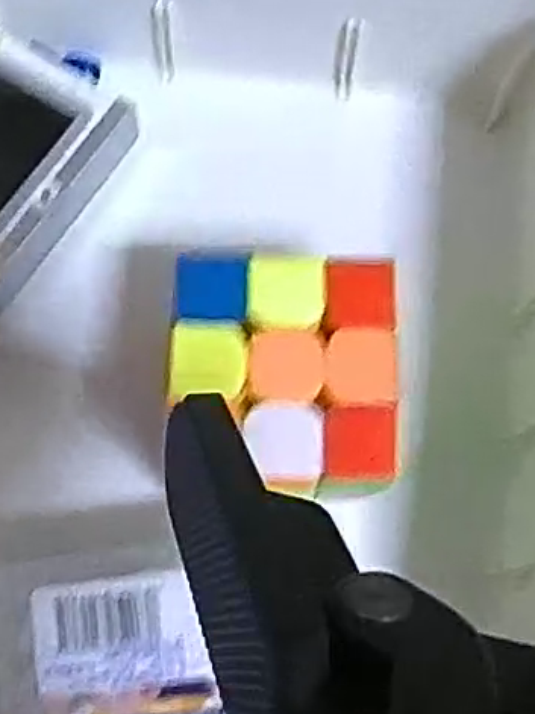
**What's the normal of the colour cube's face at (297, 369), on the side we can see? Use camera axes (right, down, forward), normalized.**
(0.04, -0.28, -0.96)

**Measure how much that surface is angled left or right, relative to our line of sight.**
Right by 4 deg

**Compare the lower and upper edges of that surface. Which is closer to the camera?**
The lower edge

